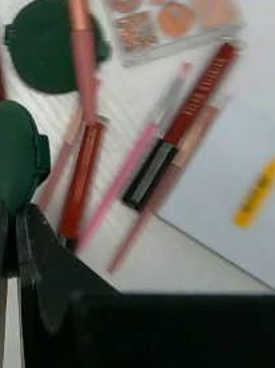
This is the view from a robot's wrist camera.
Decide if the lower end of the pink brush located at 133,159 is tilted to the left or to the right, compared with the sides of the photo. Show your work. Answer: Ends: lower 76,251; upper 191,64
Result: Left
